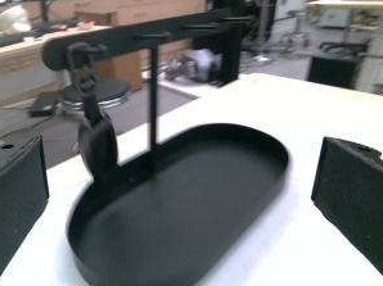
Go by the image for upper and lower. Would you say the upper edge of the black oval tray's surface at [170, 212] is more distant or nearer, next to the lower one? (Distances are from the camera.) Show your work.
Normal (right, down, forward): x=0.03, y=-0.85, z=-0.52
Result: more distant

